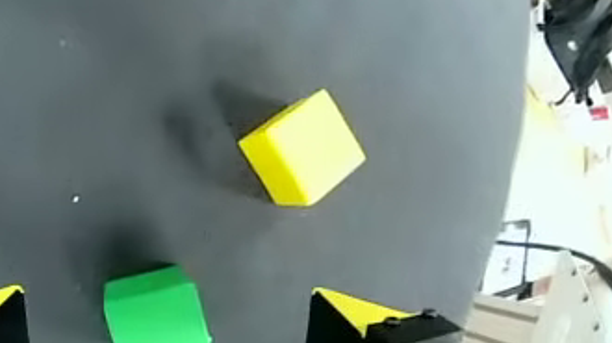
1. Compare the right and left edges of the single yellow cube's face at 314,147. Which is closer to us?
Left
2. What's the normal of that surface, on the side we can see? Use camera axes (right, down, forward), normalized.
(0.47, -0.06, -0.88)
